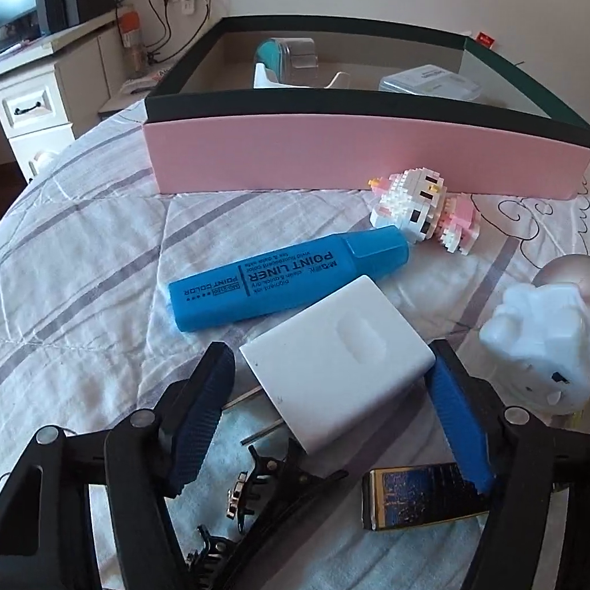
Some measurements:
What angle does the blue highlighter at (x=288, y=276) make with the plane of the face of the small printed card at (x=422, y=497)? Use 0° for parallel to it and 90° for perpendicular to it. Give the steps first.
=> Ends: left (x=171, y=313); right (x=406, y=239)
Axis, right to left (right, down, forward): x=-0.93, y=0.31, z=-0.19
Other normal: x=0.00, y=-0.58, z=-0.81
Result: 2 degrees
